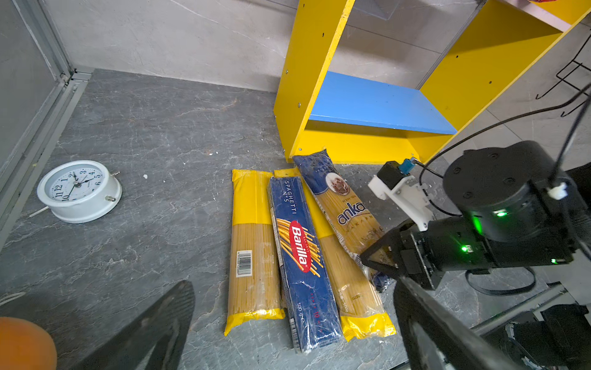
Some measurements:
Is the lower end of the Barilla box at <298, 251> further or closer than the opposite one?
closer
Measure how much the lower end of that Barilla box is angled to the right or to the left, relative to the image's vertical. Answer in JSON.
{"direction": "right", "degrees": 12}
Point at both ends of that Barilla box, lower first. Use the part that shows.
<319, 348> and <282, 175>
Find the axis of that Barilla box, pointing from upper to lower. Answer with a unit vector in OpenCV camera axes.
x=0.22, y=0.83, z=-0.51
